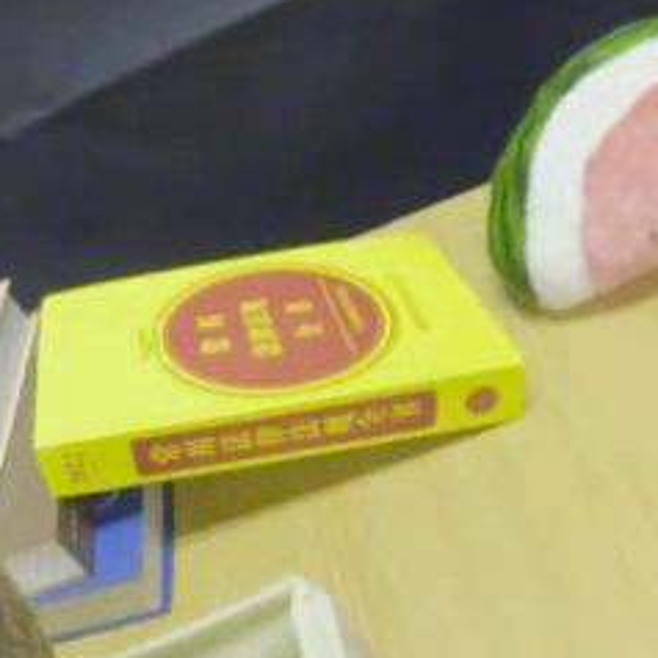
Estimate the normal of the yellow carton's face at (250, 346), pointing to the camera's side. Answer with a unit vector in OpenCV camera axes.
x=-0.04, y=-0.81, z=-0.59
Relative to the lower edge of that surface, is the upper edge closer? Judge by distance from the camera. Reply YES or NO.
NO
